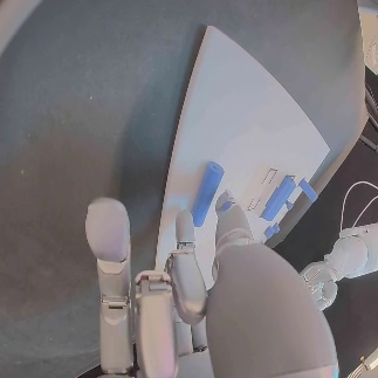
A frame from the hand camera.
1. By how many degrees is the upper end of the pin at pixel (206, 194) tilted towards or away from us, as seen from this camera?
Towards us by 32 degrees.
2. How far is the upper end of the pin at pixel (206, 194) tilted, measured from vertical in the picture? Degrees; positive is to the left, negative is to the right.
-19
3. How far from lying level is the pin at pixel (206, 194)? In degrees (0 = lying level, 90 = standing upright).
2 degrees.
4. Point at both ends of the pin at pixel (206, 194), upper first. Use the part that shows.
(217, 164) and (195, 225)
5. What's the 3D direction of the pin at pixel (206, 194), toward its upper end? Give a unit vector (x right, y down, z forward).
[0.27, -0.80, -0.53]
